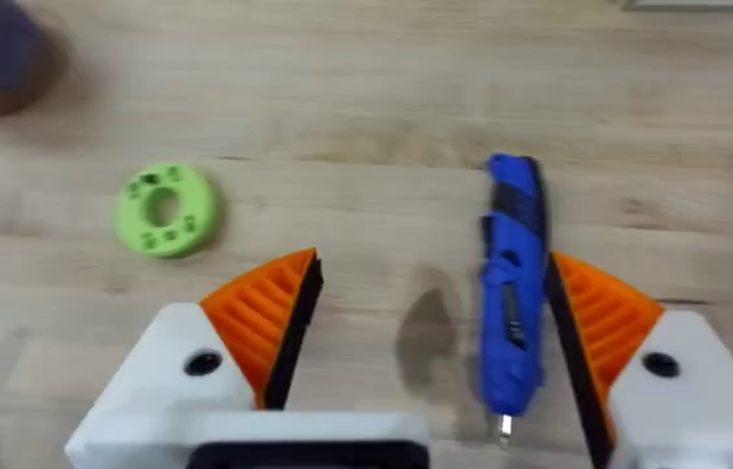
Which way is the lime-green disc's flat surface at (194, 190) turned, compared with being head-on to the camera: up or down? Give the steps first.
Normal (right, down, forward): [-0.19, -0.22, -0.96]
Result: Up
